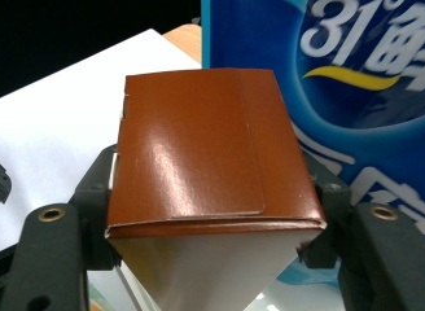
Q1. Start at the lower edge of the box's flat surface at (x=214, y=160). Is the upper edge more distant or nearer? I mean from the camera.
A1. more distant

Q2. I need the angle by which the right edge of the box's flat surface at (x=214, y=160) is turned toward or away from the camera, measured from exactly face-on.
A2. 4° away

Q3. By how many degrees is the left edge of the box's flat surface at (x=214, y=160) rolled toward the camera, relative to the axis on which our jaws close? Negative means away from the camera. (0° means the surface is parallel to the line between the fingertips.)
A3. -2

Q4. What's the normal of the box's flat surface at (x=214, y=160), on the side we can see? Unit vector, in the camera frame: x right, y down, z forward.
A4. x=0.06, y=-0.58, z=-0.81

